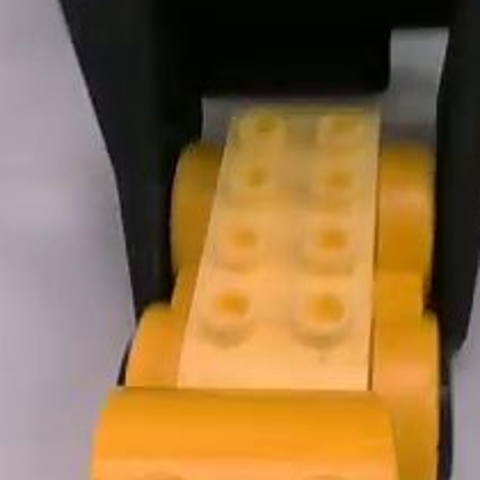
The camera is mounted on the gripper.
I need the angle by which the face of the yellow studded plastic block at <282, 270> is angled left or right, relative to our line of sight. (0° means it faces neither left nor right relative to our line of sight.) left by 3 deg
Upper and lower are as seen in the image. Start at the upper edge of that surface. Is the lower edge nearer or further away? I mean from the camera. nearer
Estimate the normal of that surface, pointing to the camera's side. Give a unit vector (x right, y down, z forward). (-0.07, -0.68, -0.73)
